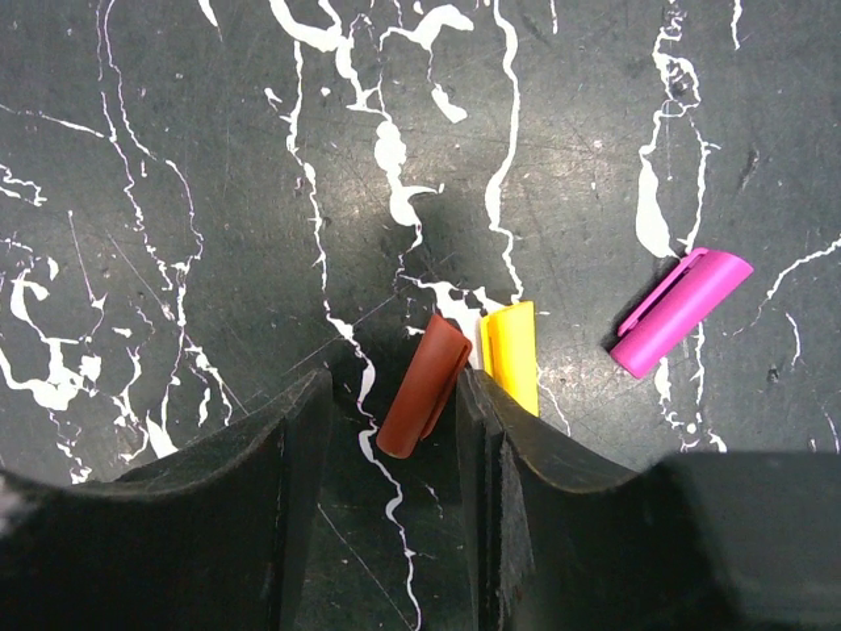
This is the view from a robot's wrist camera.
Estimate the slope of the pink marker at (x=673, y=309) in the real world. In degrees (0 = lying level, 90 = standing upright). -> 2°
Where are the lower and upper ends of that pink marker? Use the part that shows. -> (x=620, y=364) and (x=729, y=250)
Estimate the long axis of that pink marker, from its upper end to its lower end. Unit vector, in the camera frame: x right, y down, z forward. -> x=-0.65, y=0.75, z=0.16
